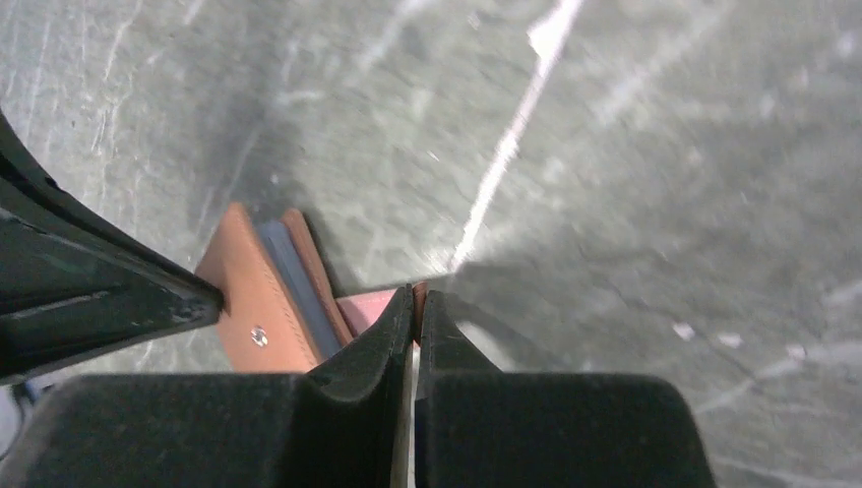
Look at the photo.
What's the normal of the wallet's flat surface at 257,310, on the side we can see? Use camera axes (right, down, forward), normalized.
[-0.61, 0.16, -0.77]
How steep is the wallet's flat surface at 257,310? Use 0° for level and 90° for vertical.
4°
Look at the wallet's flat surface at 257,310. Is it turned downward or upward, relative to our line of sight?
Downward
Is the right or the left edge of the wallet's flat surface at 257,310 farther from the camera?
The left edge
